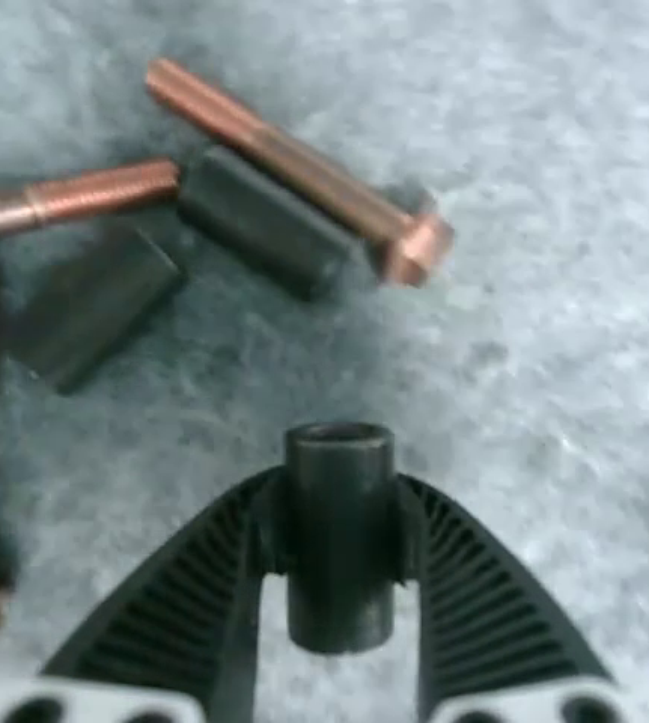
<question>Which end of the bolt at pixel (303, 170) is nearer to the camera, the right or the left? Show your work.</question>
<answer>Ends: right (440, 260); left (148, 68)
Axis, left to right (right, down, forward): x=0.82, y=0.56, z=-0.12
Result: right</answer>
